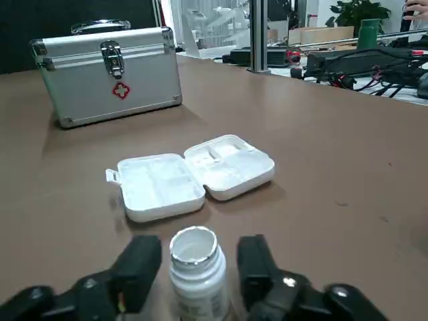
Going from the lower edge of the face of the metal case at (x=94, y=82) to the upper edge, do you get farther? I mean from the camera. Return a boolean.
False
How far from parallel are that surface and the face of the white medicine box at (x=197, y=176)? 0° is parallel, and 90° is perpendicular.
88 deg.
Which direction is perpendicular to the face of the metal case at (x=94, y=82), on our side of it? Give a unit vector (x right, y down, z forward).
x=0.42, y=0.40, z=-0.81
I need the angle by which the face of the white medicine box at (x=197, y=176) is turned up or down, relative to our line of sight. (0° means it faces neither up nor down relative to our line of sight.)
59 deg up.
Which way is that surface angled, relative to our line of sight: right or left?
Left.
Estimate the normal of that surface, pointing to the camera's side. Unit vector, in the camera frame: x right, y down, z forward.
x=-0.14, y=-0.88, z=-0.46
